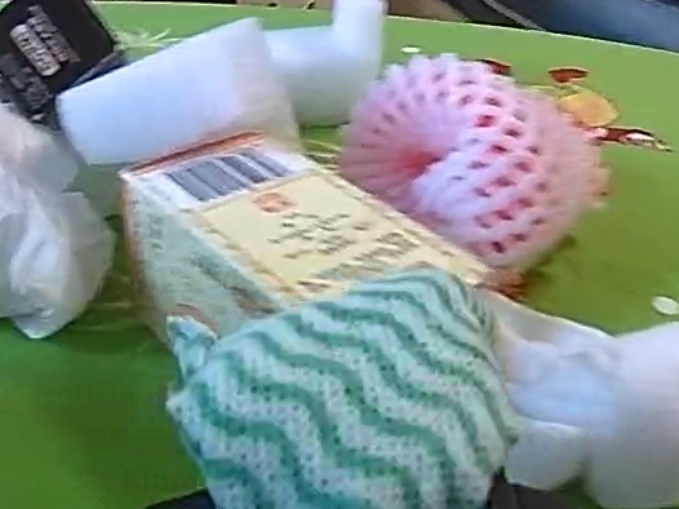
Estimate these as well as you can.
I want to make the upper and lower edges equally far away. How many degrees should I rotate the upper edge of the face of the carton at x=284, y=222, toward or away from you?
turn it 58 deg toward me

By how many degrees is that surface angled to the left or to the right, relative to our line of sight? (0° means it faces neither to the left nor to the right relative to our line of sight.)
2 deg right

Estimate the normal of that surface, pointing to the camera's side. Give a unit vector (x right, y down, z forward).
(0.06, -0.83, -0.56)

